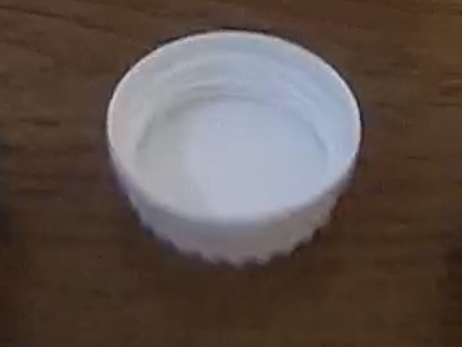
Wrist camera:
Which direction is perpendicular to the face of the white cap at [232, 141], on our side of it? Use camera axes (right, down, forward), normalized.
[0.05, -0.54, -0.84]
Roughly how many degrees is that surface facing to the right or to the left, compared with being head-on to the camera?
3° to the right.
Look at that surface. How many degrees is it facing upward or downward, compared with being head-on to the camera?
34° upward.
